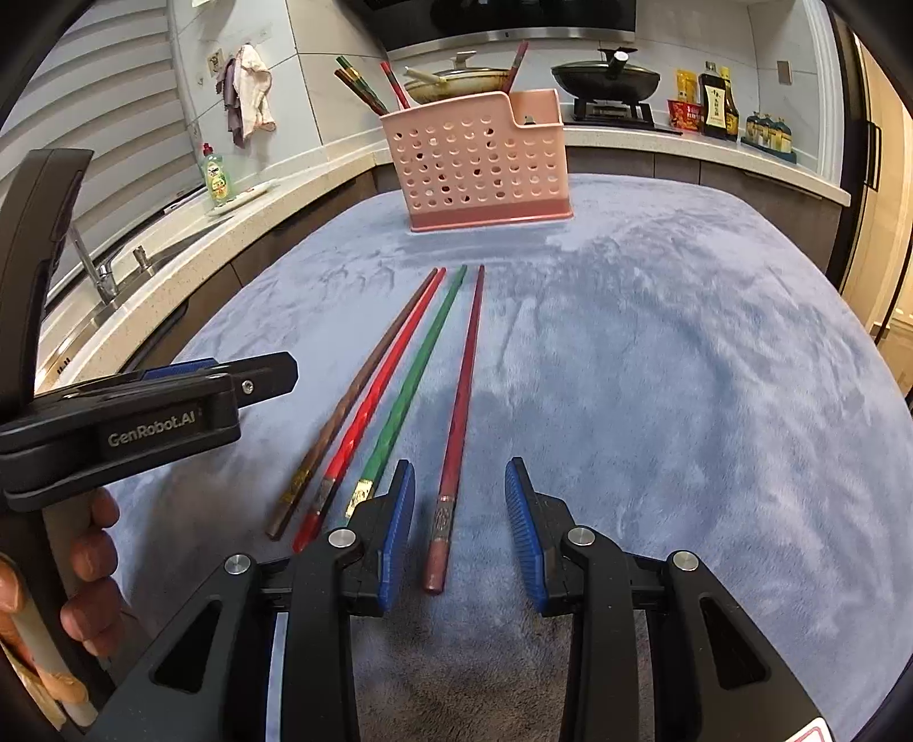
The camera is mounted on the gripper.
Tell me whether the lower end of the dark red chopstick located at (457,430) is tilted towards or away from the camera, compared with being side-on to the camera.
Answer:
Towards
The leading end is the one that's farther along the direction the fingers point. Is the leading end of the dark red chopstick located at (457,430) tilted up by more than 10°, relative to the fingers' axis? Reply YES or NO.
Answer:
YES
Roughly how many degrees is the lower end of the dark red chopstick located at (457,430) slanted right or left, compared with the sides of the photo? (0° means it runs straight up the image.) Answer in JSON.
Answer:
{"direction": "left", "degrees": 9}
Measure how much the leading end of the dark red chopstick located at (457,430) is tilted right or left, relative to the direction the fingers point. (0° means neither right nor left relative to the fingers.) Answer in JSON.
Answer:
{"direction": "right", "degrees": 8}
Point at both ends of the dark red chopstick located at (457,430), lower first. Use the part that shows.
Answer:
(432,593) and (482,265)
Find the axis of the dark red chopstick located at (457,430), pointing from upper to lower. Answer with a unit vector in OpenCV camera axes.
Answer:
(-0.12, 0.68, -0.73)
